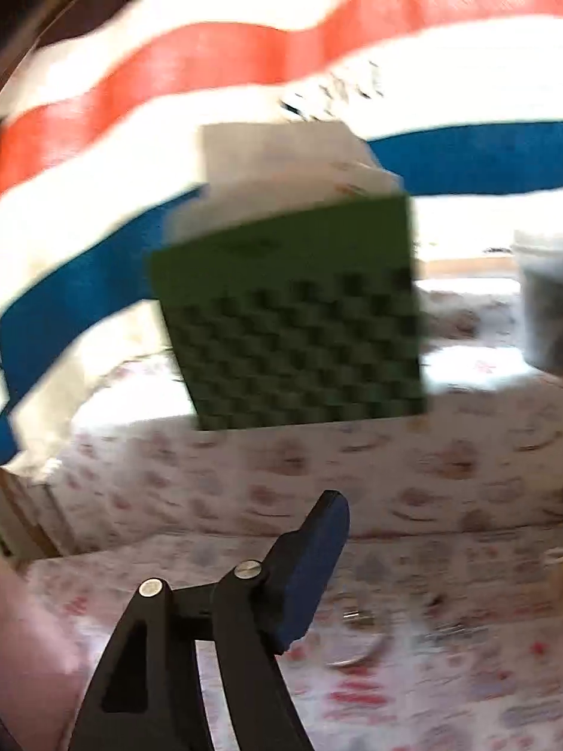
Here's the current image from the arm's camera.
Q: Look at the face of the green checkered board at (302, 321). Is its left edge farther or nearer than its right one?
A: Farther
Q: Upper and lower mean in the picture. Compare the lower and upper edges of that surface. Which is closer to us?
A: Upper
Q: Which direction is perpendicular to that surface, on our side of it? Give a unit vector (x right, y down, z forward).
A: [-0.31, 0.47, -0.82]
